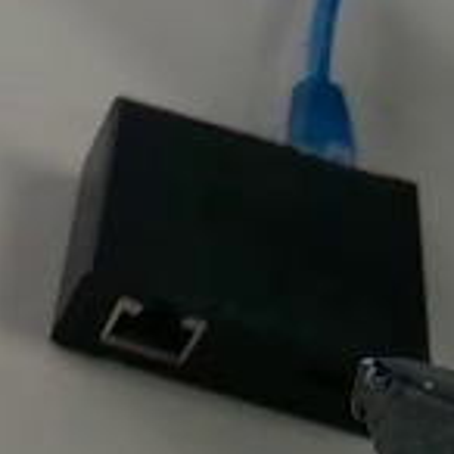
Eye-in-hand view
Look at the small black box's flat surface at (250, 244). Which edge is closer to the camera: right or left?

Left.

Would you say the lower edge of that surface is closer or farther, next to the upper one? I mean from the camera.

Closer.

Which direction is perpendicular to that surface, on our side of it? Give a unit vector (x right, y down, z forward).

x=0.41, y=-0.63, z=-0.66

